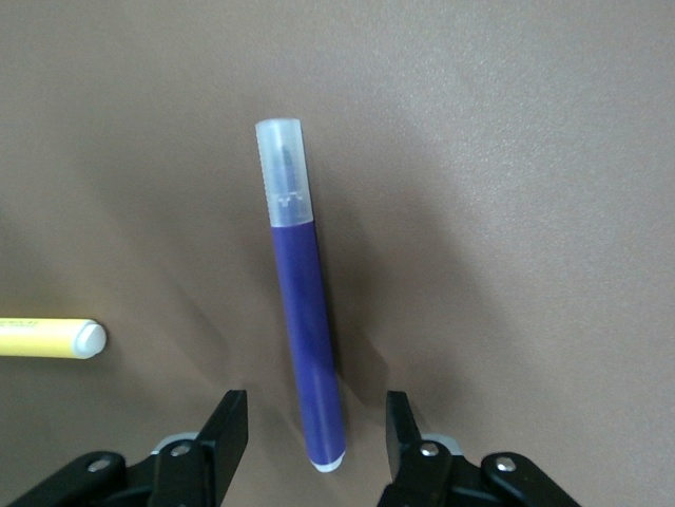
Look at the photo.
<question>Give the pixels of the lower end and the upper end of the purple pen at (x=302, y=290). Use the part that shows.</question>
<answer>(x=329, y=471) and (x=276, y=118)</answer>
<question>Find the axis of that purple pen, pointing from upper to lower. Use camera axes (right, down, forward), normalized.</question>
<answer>[0.13, 0.98, 0.16]</answer>
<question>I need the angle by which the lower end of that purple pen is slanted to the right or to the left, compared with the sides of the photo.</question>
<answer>9 deg to the right</answer>
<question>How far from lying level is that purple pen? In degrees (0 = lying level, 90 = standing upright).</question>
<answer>1 deg</answer>
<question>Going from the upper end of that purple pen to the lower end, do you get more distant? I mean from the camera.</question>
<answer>Yes</answer>
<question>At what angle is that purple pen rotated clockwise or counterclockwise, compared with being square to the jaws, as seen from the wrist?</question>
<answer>6 deg counterclockwise</answer>
